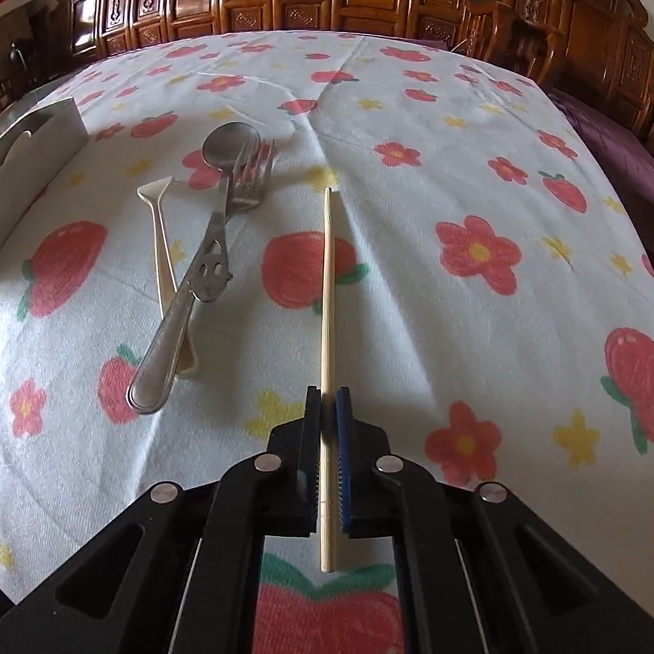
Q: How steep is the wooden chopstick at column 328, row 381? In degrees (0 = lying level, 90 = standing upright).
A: 3 degrees
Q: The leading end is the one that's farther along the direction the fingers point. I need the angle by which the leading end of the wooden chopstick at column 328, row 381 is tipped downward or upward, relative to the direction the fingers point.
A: 43 degrees upward
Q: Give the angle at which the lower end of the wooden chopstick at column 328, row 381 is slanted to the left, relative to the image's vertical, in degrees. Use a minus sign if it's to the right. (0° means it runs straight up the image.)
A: 0
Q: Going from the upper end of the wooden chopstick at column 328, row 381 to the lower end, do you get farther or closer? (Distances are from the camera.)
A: Closer
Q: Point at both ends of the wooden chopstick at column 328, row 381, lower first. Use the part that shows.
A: column 328, row 572 and column 328, row 187
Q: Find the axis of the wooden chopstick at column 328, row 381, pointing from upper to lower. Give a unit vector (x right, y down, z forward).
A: (0.00, 0.86, -0.51)
